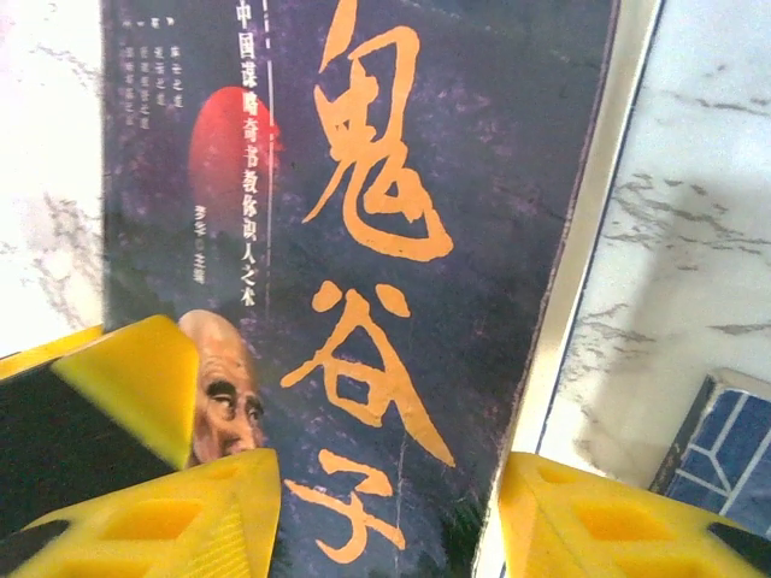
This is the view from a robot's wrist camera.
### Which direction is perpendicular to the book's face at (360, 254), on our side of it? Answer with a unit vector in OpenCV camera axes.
x=-0.50, y=0.16, z=-0.85

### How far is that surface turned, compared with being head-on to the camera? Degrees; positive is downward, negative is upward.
6

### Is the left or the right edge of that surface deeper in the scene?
left

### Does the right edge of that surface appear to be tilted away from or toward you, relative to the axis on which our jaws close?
toward

